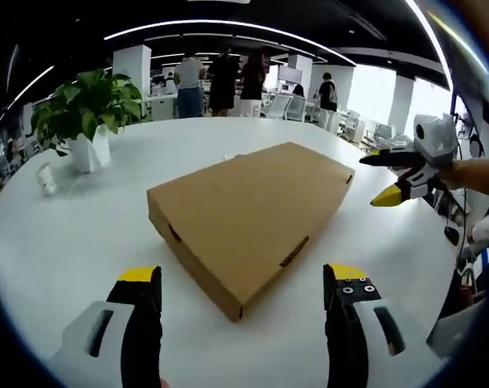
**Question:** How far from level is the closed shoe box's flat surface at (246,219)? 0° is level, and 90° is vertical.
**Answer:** 0 degrees

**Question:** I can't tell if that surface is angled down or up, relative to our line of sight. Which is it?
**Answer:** Up

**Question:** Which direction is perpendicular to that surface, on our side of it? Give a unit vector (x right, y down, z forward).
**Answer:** x=0.08, y=-0.80, z=-0.60

